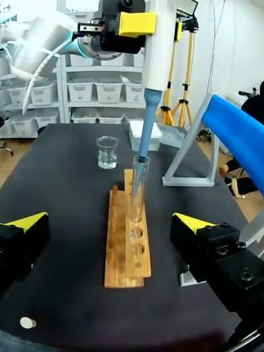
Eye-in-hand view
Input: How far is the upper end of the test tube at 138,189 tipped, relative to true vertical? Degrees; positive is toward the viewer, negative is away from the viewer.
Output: 1
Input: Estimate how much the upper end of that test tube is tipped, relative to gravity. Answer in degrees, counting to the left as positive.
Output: 3
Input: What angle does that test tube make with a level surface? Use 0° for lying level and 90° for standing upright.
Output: 87°
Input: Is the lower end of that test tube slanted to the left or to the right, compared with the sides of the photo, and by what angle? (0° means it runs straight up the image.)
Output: 6° left
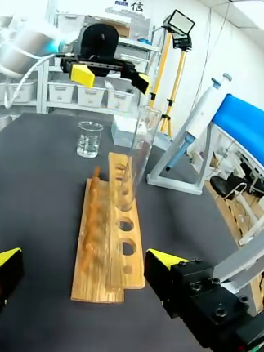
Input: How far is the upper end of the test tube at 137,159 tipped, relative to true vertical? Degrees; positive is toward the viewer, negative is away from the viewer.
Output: 3
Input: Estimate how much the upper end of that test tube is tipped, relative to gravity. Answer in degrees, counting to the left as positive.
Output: 1
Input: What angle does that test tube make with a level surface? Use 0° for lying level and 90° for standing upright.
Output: 86°
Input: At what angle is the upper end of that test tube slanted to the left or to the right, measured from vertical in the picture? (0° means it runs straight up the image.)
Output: 17° right
